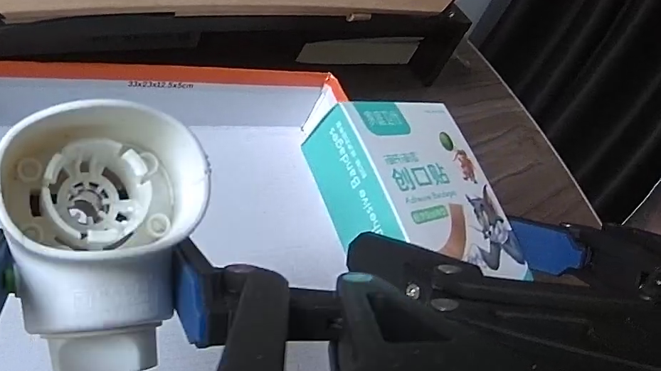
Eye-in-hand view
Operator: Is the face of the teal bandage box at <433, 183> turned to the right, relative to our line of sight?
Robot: yes
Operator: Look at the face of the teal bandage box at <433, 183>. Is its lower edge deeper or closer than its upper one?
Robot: closer
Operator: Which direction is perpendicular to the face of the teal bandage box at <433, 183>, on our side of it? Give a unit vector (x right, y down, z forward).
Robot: x=0.53, y=-0.53, z=-0.66
